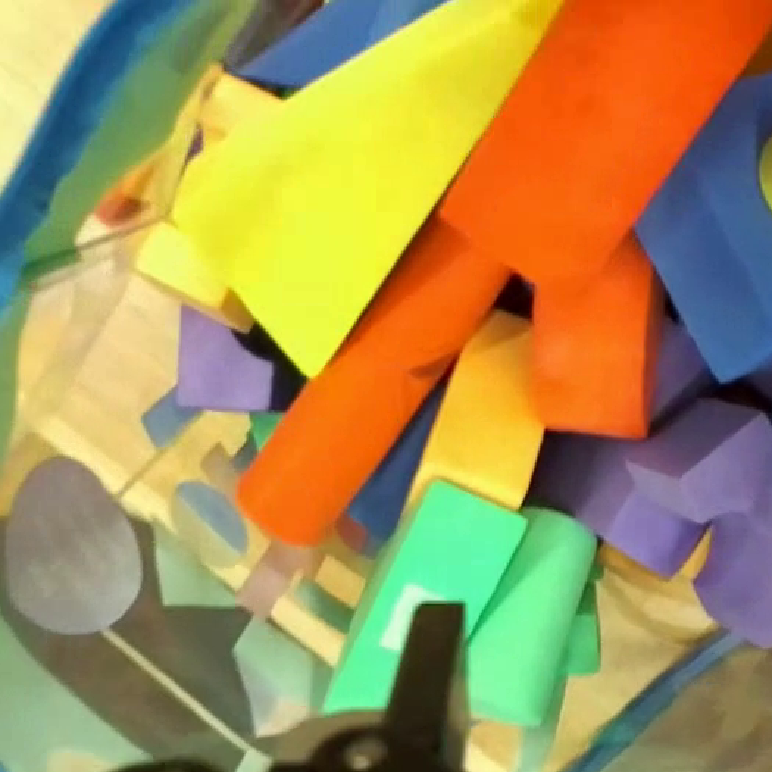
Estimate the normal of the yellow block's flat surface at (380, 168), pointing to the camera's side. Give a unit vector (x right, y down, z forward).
x=-0.44, y=0.38, z=-0.81

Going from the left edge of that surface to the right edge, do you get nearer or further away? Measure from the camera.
Nearer.

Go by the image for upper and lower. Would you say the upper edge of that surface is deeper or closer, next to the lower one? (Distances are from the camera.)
Closer.

